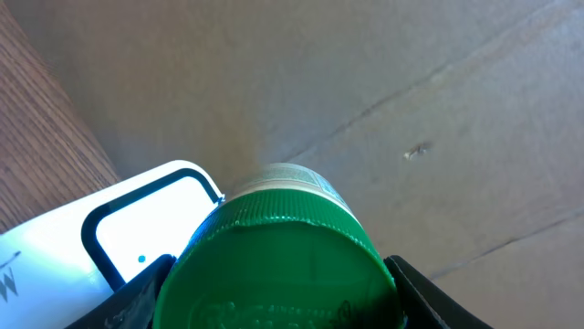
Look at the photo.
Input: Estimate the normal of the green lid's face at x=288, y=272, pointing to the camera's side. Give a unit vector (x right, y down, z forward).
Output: x=0.09, y=0.16, z=-0.98
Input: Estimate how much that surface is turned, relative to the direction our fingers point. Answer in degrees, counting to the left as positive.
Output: -5
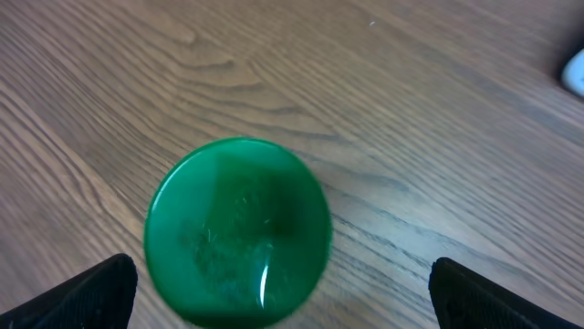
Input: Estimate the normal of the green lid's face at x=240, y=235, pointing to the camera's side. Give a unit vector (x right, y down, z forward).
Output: x=-0.10, y=-0.23, z=-0.97
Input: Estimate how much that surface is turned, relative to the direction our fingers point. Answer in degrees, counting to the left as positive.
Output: 7
